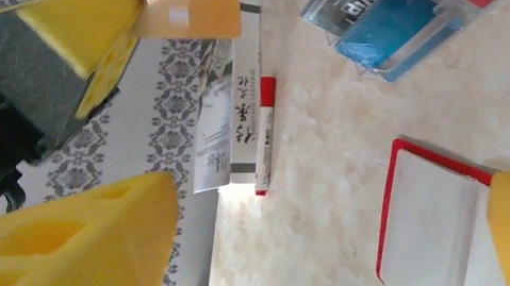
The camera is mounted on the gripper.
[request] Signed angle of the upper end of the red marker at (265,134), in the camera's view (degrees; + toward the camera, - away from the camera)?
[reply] 0
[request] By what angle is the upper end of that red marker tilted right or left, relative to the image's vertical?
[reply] right by 4 deg
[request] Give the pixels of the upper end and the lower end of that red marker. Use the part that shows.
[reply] (269,76) and (261,195)
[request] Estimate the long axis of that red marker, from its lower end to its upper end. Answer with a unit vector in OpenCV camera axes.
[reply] x=0.06, y=-1.00, z=-0.03
